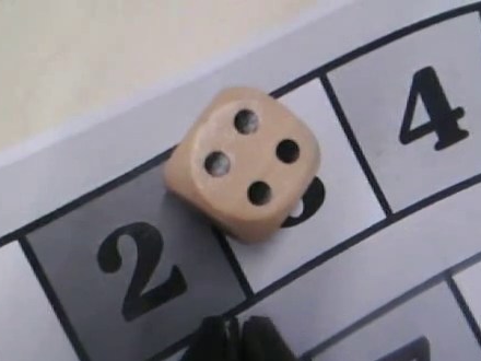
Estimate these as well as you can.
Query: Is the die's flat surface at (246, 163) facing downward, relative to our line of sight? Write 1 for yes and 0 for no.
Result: 0
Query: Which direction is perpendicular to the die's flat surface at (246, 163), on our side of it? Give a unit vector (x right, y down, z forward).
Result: [0.06, -0.16, -0.99]
